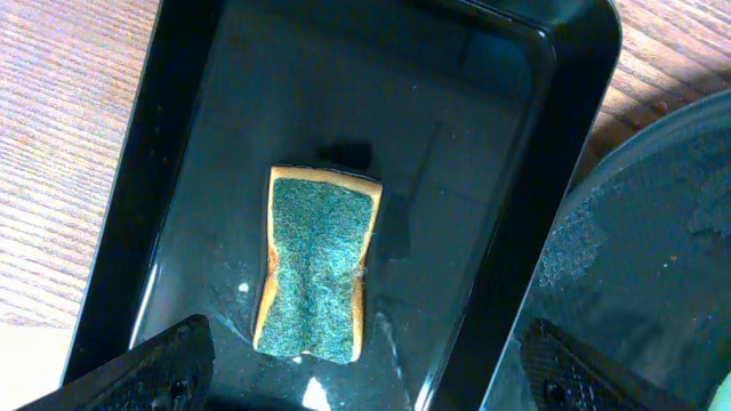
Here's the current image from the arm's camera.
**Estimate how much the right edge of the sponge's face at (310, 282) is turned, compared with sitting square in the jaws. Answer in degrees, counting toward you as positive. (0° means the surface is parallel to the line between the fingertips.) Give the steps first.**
Normal (right, down, forward): [0.07, 0.19, -0.98]
Line between the fingertips: [1.00, 0.01, -0.01]
Result: -5

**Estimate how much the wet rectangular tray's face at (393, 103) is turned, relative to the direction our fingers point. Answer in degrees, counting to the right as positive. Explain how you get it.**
Normal (right, down, forward): [0.06, 0.13, -0.99]
Fingers: [0.01, -0.44, 0.90]
Result: 4

